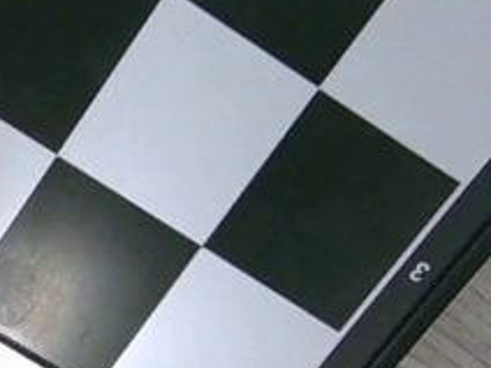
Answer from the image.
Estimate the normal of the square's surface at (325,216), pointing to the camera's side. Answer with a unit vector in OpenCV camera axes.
(0.44, 0.15, -0.89)
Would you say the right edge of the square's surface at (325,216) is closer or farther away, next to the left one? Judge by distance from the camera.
farther away
